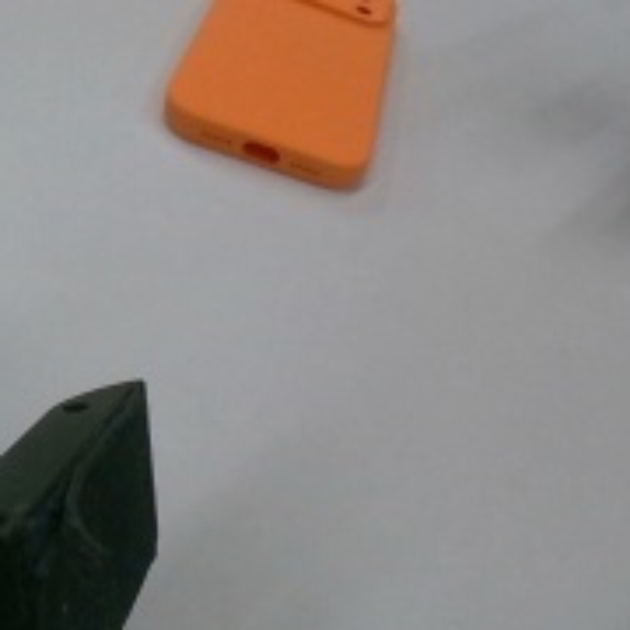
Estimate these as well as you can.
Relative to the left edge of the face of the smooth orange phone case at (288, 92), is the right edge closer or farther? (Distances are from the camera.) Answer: farther
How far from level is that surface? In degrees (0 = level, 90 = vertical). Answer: 1 degree
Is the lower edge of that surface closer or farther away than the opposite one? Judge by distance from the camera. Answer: closer
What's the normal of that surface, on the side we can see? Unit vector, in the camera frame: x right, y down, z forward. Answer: [0.27, -0.66, -0.70]
